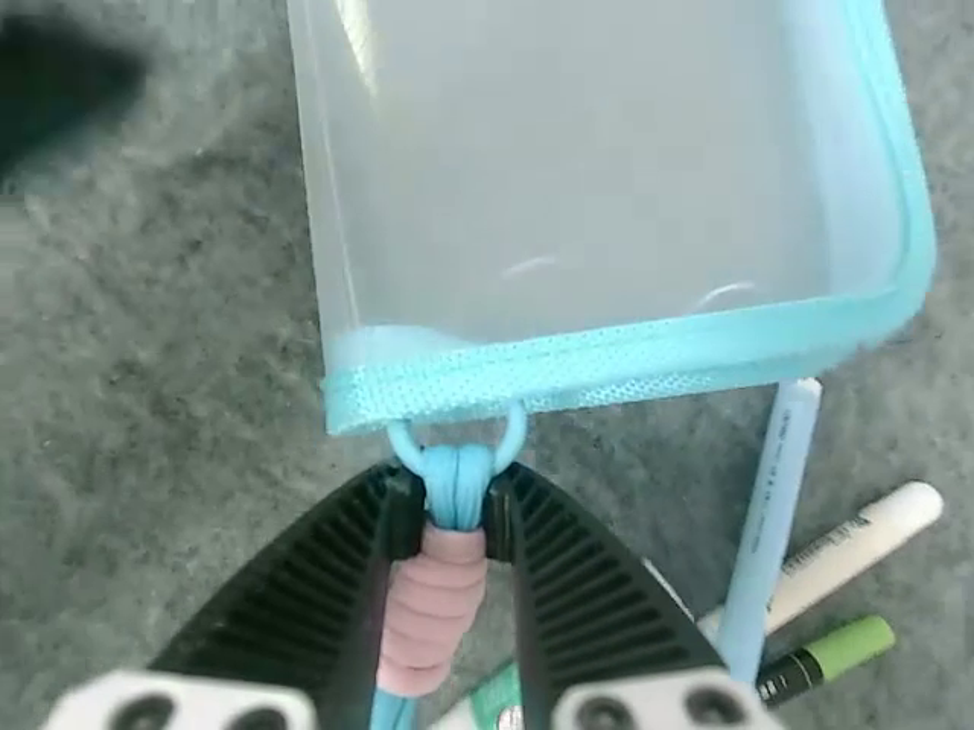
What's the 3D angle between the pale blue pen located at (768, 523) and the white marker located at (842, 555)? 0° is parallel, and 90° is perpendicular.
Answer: 38°
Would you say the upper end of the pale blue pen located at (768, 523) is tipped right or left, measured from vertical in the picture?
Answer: right
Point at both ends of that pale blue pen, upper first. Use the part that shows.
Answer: (806, 376) and (728, 676)
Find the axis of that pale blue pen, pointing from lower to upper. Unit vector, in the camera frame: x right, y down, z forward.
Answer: (0.29, -0.95, 0.09)
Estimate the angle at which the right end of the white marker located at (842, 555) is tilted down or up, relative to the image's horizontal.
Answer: up by 37°
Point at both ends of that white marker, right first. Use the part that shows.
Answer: (934, 487) and (756, 619)
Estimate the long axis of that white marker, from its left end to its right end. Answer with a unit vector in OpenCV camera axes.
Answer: (0.82, -0.57, 0.03)
